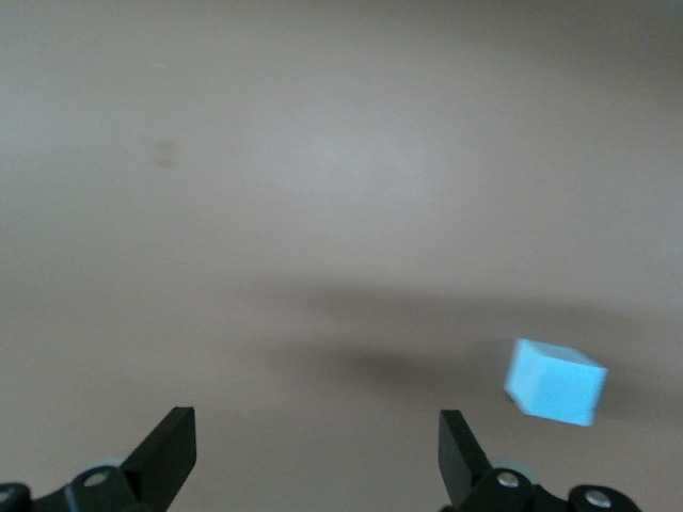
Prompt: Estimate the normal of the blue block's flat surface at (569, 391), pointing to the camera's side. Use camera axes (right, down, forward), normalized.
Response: (-0.13, 0.04, -0.99)

